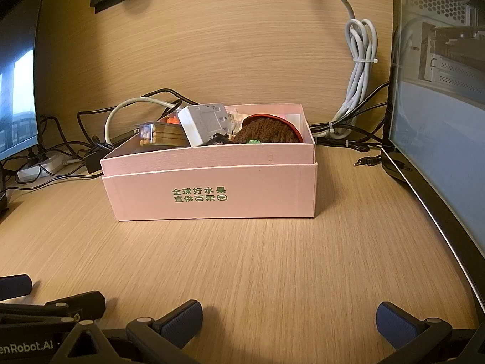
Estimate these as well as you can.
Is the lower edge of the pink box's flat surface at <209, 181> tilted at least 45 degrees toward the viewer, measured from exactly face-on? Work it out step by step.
Normal (right, down, forward): (-0.15, 0.43, -0.89)
Result: no
